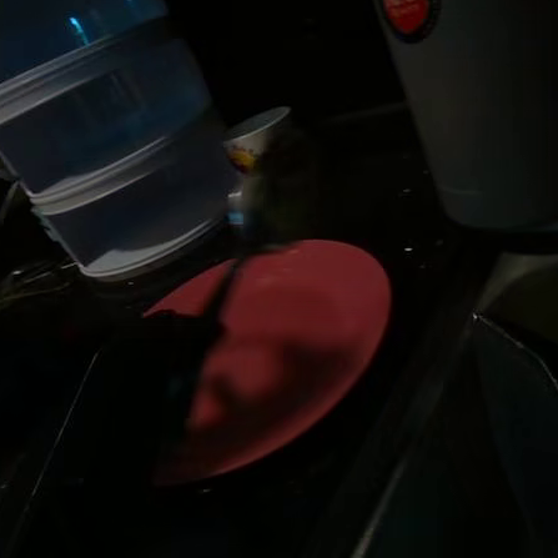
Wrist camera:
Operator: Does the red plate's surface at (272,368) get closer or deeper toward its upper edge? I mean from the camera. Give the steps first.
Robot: Normal (right, down, forward): (-0.40, -0.79, -0.47)
Result: Deeper.
